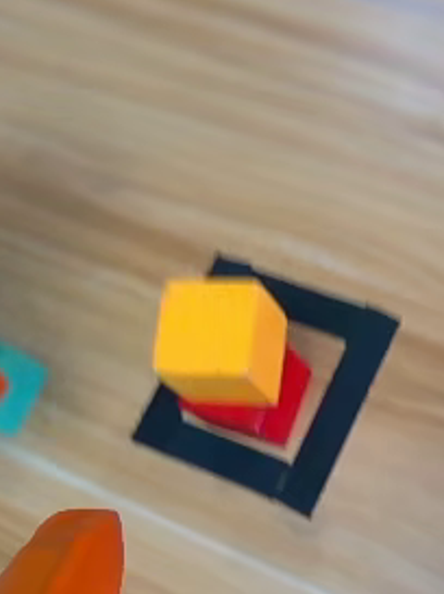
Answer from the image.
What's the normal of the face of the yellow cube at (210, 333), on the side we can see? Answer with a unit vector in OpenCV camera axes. x=-0.35, y=-0.41, z=-0.84
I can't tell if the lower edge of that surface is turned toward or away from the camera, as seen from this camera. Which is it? toward the camera
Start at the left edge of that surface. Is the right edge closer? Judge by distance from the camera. yes
